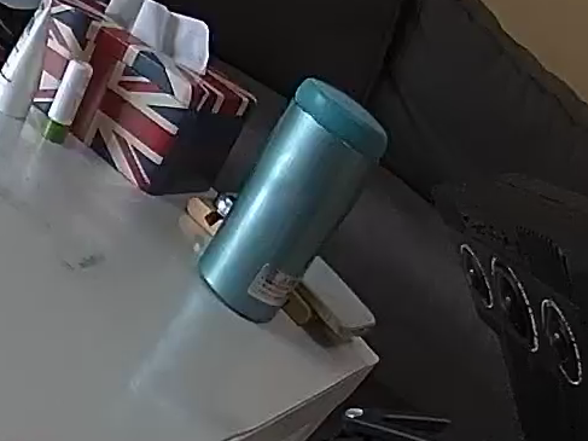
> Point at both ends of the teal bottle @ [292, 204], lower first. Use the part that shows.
[227, 308] and [351, 98]
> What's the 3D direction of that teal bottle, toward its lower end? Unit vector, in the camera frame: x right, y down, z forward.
(-0.54, 0.79, 0.29)
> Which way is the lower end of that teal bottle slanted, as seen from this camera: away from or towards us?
away
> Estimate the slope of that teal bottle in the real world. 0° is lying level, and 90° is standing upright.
89 degrees
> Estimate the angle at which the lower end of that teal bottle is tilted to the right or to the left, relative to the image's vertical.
31 degrees left
